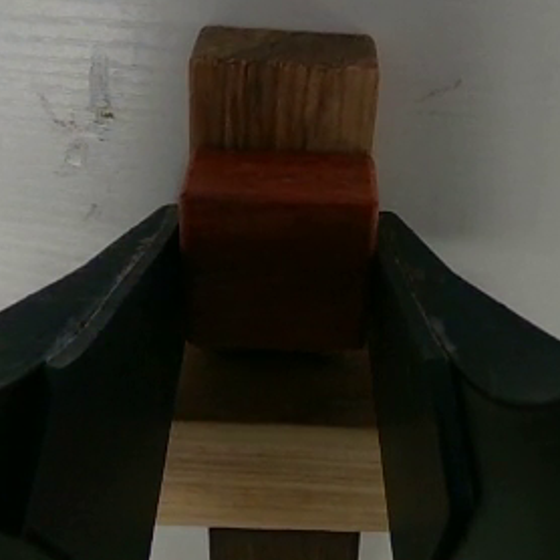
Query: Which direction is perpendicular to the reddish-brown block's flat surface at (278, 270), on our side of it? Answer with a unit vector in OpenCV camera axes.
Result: x=-0.06, y=0.61, z=-0.79
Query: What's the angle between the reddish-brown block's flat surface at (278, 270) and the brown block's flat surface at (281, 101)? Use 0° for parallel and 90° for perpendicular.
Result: 2 degrees
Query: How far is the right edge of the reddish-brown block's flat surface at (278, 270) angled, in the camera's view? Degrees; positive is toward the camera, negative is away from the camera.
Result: 4
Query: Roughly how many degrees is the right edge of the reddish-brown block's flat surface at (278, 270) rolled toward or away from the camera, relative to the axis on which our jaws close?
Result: toward the camera by 1 degree
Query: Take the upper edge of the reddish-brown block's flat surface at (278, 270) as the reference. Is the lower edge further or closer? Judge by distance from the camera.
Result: further
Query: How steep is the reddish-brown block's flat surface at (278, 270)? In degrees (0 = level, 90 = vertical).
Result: 1 degree
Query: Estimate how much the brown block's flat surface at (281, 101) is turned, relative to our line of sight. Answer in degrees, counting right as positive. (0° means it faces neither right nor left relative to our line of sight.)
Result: -3
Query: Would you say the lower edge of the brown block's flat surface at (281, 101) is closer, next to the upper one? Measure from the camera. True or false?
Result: false
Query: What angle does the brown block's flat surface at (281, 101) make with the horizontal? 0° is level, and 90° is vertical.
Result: 2 degrees
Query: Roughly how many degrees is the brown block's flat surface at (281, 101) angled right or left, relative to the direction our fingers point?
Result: left by 1 degree
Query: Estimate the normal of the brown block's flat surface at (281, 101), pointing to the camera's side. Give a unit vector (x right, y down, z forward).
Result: x=-0.05, y=0.59, z=-0.81
